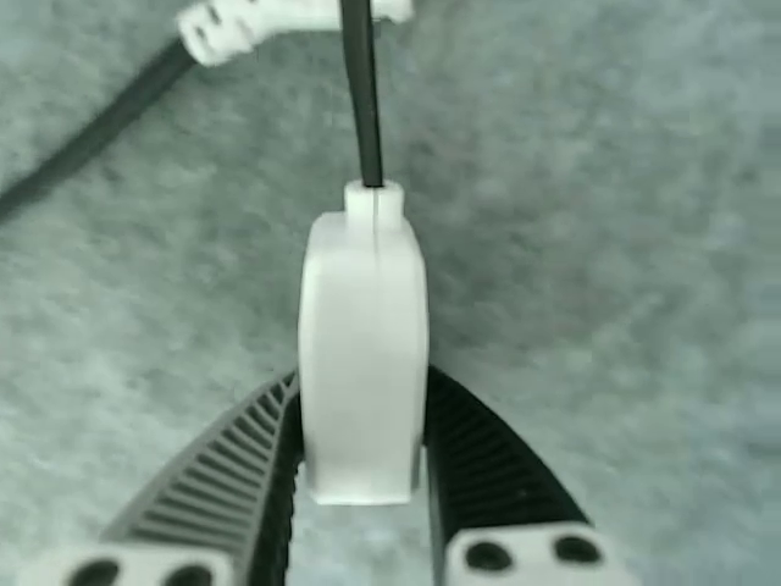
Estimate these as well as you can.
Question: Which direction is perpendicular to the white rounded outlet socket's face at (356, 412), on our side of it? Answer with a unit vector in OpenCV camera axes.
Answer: [-0.02, 0.38, -0.92]

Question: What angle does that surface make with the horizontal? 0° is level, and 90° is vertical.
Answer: 5°

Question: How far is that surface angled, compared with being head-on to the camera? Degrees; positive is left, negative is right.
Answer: 5

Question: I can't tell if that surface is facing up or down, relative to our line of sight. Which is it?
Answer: down

